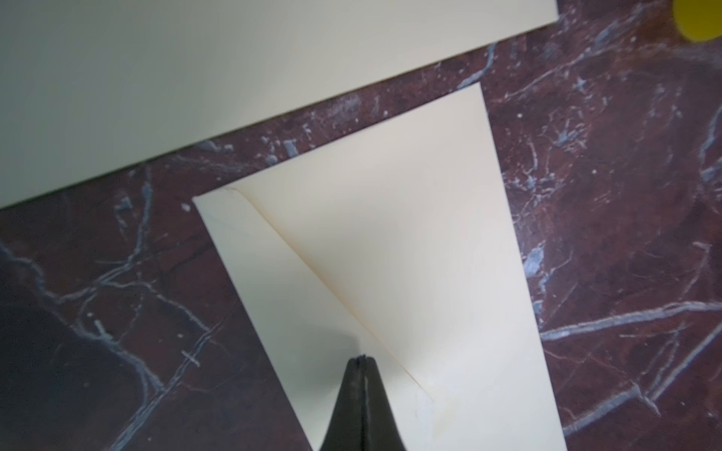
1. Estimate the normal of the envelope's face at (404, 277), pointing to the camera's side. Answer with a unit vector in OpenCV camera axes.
x=0.06, y=0.18, z=-0.98
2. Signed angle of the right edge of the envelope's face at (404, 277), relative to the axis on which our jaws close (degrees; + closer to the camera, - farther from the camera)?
-3
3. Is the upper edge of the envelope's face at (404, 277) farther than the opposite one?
no
